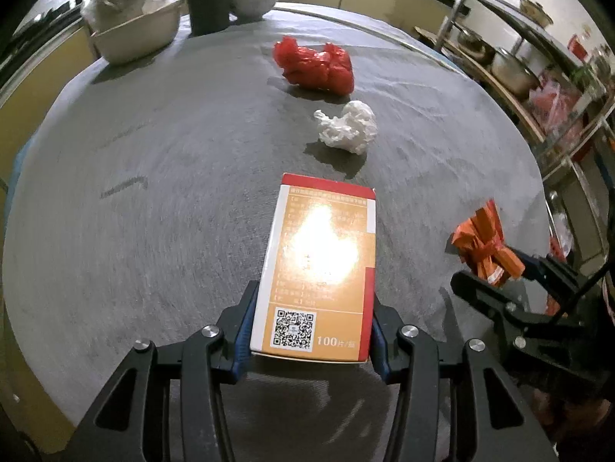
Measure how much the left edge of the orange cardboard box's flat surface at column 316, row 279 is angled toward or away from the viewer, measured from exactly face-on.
toward the viewer by 7 degrees
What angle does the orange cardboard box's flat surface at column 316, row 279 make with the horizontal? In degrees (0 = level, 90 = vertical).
3 degrees
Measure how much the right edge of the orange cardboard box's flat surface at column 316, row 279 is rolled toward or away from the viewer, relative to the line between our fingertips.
away from the viewer by 4 degrees
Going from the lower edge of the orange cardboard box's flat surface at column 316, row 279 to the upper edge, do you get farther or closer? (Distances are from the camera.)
farther
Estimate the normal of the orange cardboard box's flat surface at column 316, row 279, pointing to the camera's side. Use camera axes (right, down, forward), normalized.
(0.08, -0.40, -0.91)
